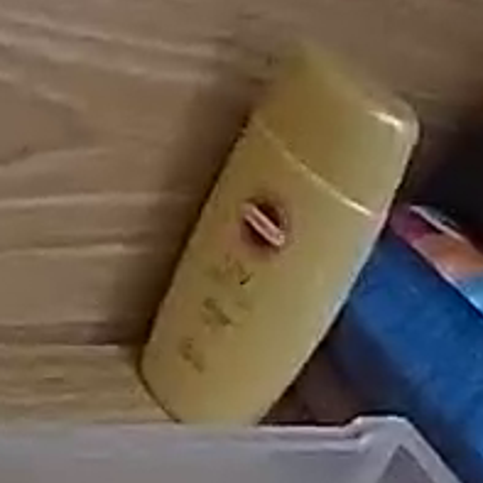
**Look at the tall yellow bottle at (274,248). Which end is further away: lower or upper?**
Lower

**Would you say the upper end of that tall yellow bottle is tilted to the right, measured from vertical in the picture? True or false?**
True

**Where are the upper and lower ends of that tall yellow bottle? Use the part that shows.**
(360,74) and (181,420)

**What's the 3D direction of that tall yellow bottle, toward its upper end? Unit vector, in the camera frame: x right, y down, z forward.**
(0.45, -0.83, -0.34)

